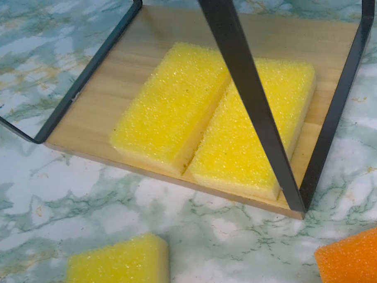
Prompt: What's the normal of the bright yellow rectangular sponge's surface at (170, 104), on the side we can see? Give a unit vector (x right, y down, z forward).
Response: x=-0.47, y=-0.61, z=-0.64

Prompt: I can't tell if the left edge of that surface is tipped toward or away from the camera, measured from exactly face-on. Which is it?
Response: Away

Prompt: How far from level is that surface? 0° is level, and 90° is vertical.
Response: 1 deg

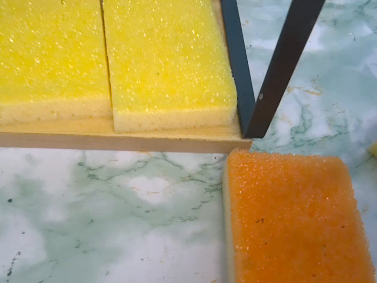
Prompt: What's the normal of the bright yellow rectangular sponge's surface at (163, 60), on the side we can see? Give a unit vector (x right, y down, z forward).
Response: x=0.11, y=-0.63, z=-0.77

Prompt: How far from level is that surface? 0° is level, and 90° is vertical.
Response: 1 deg

